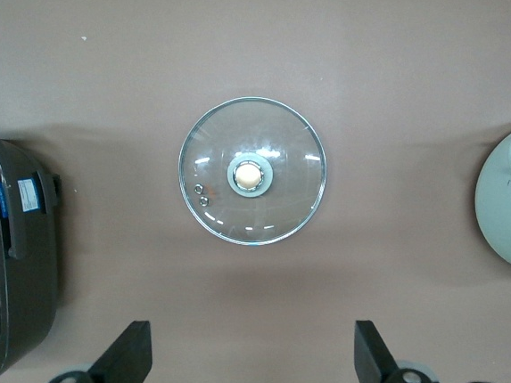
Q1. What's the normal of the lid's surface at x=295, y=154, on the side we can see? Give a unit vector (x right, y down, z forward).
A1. [-0.08, 0.10, -0.99]

